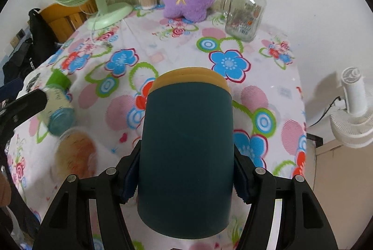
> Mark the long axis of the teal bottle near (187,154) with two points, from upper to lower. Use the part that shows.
(191,67) and (182,238)
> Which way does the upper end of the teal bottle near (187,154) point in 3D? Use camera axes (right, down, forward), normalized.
(0.05, -0.98, 0.19)
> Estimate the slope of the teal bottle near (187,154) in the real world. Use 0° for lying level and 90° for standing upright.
9°.
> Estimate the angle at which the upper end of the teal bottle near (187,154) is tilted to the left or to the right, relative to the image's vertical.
3° right.
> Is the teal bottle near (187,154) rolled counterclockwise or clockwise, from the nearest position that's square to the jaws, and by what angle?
3° CW.
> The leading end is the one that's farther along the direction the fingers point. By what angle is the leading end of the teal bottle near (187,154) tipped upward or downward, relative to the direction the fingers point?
57° up.
